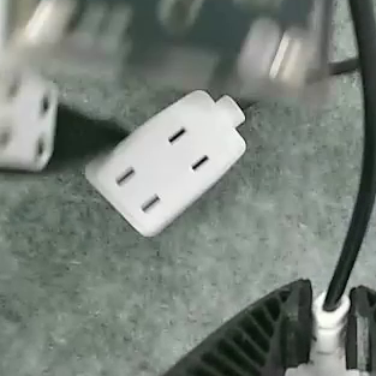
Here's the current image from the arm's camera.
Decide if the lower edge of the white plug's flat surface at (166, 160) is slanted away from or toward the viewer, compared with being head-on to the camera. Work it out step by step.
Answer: Normal (right, down, forward): [0.07, -0.13, -0.99]
Result: toward
